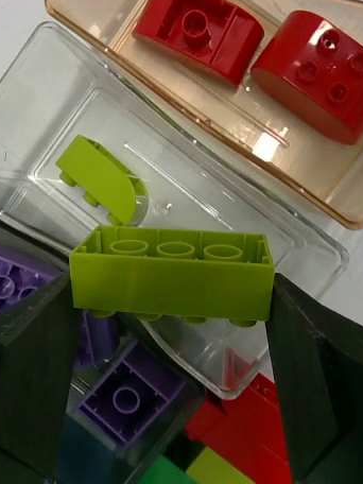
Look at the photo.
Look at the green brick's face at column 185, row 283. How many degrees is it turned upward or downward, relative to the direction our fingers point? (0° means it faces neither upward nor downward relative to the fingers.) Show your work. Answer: Normal (right, down, forward): [-0.10, 0.29, -0.95]
Fingers: [0.01, -0.78, 0.62]
Result: Up by 35°.
